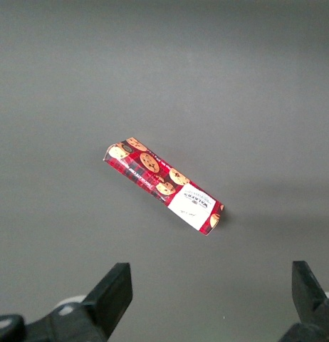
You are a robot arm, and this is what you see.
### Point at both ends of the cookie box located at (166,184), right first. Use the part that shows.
(217,223) and (113,142)

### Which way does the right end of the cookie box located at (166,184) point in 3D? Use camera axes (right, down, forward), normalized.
x=0.77, y=0.62, z=-0.13

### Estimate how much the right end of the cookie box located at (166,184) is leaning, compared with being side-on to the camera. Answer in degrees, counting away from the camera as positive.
-6

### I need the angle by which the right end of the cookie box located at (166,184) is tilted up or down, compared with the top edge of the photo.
down by 38°

